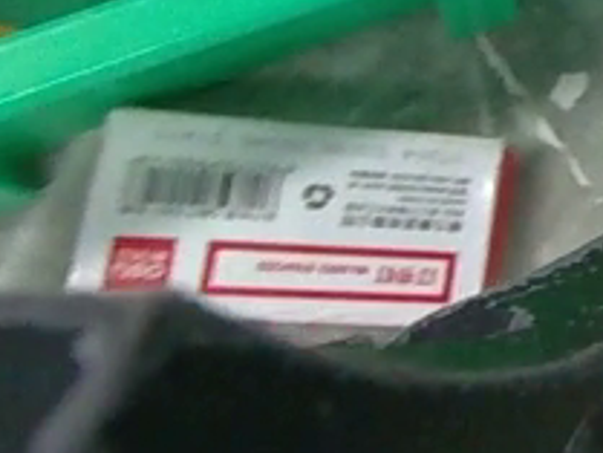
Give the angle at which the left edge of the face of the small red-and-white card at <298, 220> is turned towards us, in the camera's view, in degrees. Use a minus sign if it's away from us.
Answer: -9
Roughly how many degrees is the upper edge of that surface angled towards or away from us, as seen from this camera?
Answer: Away by 2 degrees
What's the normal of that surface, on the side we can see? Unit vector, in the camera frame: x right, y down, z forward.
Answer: x=-0.15, y=-0.02, z=-0.99
